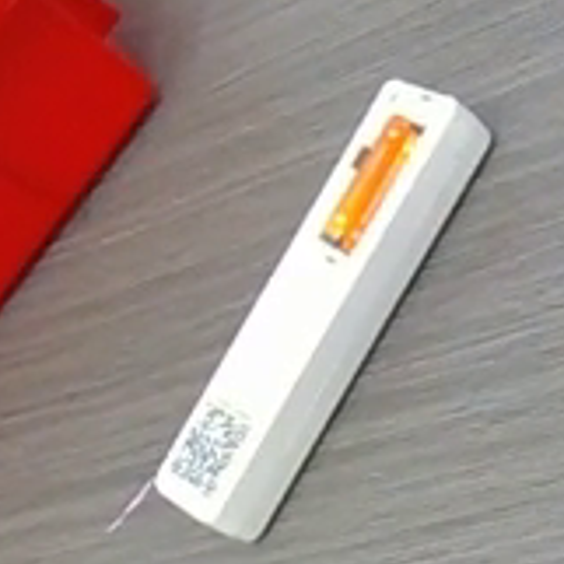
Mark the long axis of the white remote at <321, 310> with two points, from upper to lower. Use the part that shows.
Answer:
<447, 96> and <199, 520>
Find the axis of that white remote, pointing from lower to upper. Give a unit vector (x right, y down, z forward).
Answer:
(0.52, -0.85, 0.08)
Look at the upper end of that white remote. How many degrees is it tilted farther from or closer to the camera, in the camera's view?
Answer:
farther from the camera by 5 deg
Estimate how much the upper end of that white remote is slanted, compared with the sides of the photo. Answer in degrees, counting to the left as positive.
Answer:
-30
